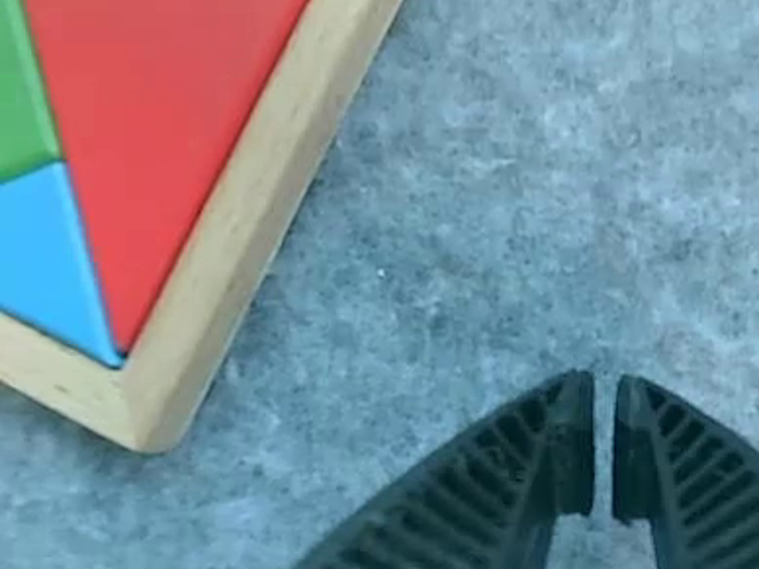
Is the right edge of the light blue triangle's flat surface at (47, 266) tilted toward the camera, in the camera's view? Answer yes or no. yes
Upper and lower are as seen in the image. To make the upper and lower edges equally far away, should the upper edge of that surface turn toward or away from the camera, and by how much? turn it toward the camera by 6 deg
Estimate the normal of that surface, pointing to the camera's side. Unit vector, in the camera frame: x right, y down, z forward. (-0.36, -0.06, -0.93)
